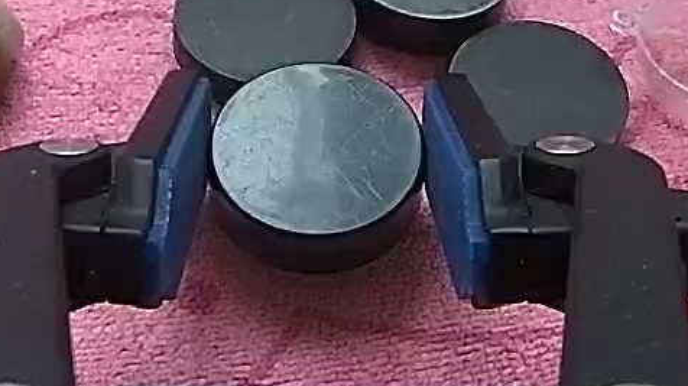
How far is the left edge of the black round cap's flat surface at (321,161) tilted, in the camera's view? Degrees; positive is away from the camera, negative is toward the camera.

-4

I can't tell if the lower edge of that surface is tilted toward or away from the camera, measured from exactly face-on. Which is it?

Toward the camera

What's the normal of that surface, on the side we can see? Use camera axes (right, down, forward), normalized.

x=0.07, y=-0.48, z=-0.88

